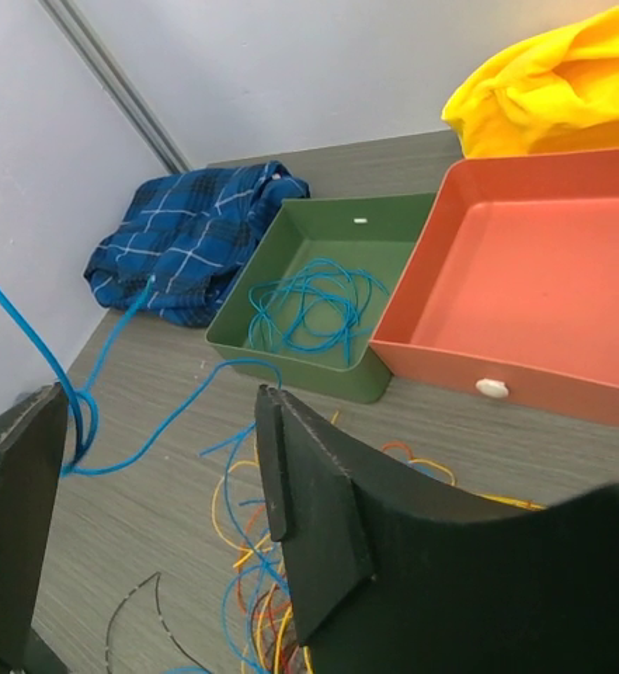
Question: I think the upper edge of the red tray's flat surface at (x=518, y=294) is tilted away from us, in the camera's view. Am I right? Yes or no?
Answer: yes

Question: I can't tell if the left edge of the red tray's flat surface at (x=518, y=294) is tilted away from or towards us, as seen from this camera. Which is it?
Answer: away

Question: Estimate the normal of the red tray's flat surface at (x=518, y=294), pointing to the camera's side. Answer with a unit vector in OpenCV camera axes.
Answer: x=-0.43, y=-0.50, z=-0.75

